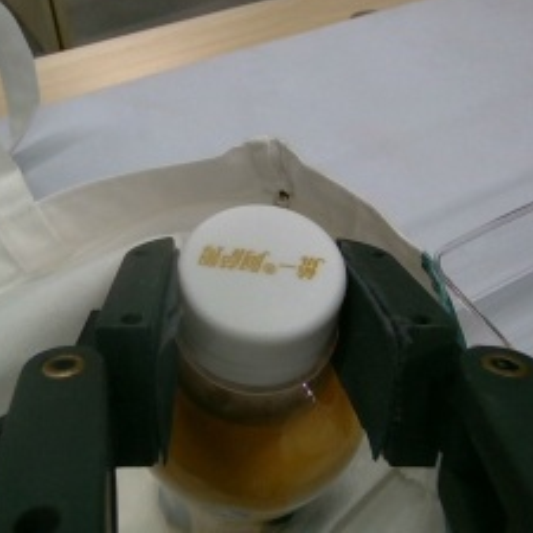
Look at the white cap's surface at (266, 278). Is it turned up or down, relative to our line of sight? up
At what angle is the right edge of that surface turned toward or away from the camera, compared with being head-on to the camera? away by 5°
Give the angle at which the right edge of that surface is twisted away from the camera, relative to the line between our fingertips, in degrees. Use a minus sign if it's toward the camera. -1
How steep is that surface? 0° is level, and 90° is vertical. 3°
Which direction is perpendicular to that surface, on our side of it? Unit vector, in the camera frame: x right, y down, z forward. [0.07, -0.62, -0.78]
